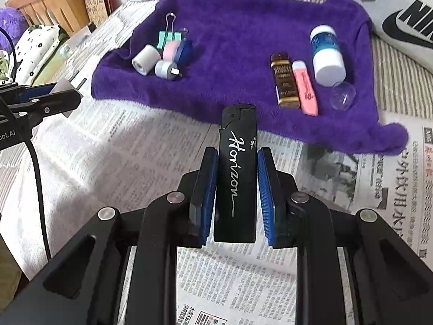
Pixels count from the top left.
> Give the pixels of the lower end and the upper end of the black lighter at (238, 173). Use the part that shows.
(235, 243) and (241, 103)
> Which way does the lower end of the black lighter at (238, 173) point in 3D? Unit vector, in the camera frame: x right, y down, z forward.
(-0.07, 0.98, -0.19)
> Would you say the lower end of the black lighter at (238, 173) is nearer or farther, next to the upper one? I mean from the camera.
Nearer
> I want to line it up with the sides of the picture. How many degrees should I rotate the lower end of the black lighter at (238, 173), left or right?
Turn it 2 degrees right
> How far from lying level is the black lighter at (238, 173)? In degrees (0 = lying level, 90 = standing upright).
11 degrees
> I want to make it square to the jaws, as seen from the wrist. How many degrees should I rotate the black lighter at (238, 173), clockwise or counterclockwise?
Turn it 3 degrees counterclockwise
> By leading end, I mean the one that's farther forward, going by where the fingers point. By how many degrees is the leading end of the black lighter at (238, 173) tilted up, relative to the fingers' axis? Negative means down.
47
